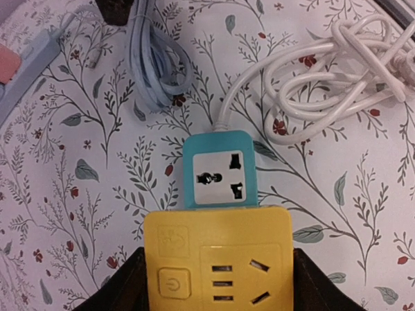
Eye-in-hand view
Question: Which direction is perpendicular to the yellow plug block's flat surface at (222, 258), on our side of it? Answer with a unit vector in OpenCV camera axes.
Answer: (-0.16, -0.19, -0.97)

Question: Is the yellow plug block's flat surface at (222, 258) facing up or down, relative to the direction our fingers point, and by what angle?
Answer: 39° up.

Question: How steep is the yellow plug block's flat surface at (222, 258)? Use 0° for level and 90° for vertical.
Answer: 3°.

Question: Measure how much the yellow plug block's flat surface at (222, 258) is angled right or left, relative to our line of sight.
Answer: 6° left.

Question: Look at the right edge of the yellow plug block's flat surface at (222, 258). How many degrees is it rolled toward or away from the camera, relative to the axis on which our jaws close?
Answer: 6° toward.

